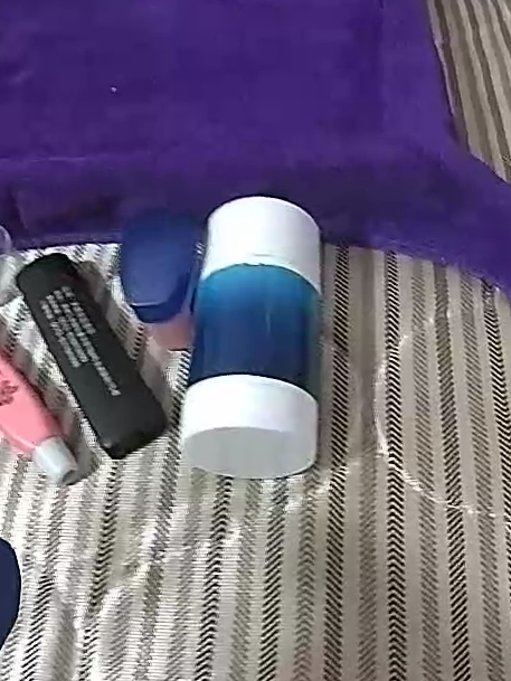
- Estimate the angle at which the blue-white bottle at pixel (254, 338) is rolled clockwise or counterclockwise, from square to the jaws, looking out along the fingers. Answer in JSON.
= {"direction": "CW", "degrees": 1}
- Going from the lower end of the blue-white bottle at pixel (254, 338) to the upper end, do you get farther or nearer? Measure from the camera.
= Farther
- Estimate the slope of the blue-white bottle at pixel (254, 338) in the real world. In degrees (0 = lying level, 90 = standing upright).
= 5°
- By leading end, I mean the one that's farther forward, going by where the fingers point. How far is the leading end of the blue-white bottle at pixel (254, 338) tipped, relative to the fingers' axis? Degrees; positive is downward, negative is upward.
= -46
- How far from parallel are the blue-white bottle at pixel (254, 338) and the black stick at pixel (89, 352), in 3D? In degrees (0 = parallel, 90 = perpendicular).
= 36°
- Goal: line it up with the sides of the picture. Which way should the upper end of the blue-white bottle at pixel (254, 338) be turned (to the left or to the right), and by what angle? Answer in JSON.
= {"turn": "left", "degrees": 3}
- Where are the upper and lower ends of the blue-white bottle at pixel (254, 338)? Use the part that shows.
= (263, 197) and (247, 478)
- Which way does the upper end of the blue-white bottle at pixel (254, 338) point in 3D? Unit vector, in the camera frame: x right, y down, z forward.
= x=0.05, y=-0.87, z=0.49
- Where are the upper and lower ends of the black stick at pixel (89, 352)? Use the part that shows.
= (37, 258) and (144, 445)
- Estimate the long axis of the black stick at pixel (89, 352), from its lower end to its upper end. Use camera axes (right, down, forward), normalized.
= x=-0.54, y=-0.68, z=0.50
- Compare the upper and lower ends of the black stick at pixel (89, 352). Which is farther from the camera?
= The upper end
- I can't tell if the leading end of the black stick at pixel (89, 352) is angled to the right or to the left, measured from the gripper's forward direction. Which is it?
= Left
